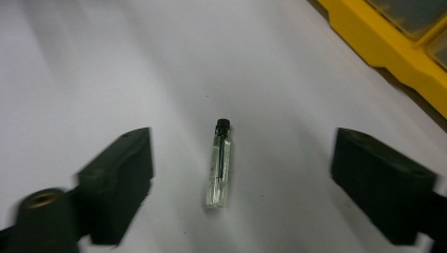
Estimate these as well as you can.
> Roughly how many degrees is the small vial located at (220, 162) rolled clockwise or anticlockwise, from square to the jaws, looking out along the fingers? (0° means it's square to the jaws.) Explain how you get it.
Ends: upper (224, 119); lower (215, 208)
Axis, lower to upper (right, down, forward): (0.09, -0.93, 0.37)
Fingers: (-0.01, -0.31, 0.95)
Result: 7° clockwise
